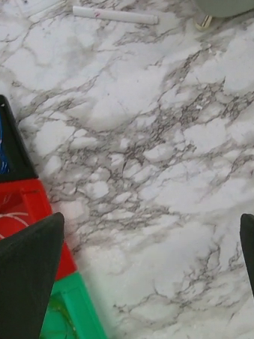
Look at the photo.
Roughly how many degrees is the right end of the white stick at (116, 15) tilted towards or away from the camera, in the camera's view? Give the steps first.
Ends: right (158, 20); left (73, 11)
Axis, left to right (right, down, forward): (0.98, 0.11, -0.14)
Result: towards by 12 degrees

